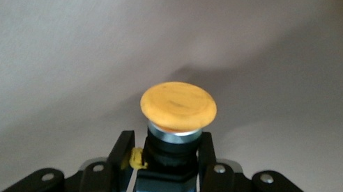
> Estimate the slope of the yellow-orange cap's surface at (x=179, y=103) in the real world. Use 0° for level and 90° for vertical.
74 degrees.
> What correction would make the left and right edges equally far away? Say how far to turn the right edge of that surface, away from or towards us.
Turn it towards us by 6 degrees.
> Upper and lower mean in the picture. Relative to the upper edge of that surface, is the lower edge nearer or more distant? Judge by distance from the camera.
Nearer.
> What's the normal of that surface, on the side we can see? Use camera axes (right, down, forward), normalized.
[0.06, -0.75, -0.66]
